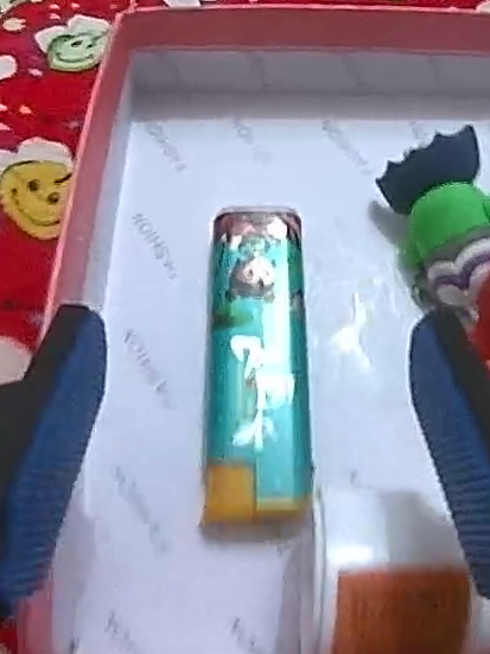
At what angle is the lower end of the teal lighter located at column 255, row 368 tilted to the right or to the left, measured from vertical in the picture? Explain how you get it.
Ends: lower column 256, row 526; upper column 254, row 209
Result: 0 degrees

